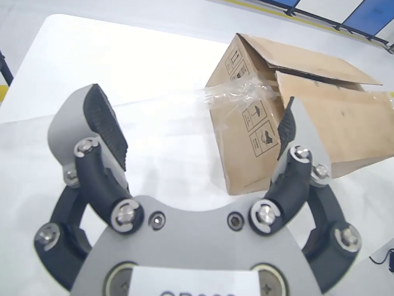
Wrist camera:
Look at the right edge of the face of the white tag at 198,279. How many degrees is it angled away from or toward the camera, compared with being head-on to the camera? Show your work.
Normal (right, down, forward): x=0.03, y=-0.60, z=-0.80
Result: 2 degrees away

